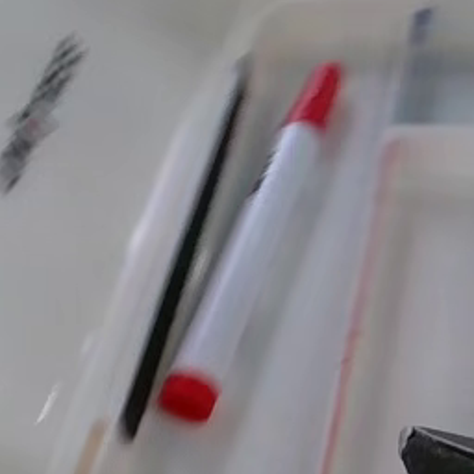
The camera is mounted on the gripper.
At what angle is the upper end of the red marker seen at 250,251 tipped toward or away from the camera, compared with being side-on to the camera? 39 degrees away from the camera
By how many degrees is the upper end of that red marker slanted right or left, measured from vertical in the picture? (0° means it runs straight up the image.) 23 degrees right
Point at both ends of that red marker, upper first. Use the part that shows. 332,62 and 177,418
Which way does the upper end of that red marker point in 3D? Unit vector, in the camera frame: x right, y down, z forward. x=0.32, y=-0.73, z=0.60
